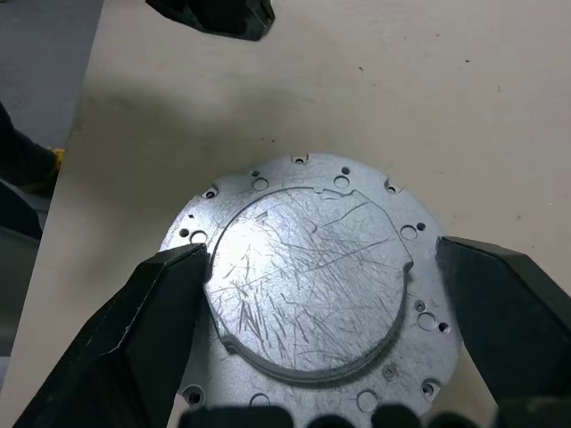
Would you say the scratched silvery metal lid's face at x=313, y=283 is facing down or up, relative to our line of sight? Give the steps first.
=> Normal (right, down, forward): (-0.03, -0.52, -0.85)
Result: Up.
